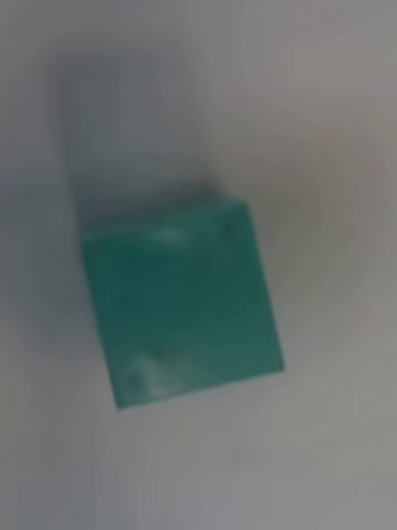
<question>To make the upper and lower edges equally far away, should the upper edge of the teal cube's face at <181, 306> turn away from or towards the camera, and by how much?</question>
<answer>turn it away from the camera by 8°</answer>
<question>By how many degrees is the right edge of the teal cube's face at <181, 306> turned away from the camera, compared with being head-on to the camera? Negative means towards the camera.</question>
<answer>6</answer>
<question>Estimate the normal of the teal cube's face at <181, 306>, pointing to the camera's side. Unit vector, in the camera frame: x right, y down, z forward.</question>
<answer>(0.12, 0.09, -0.99)</answer>
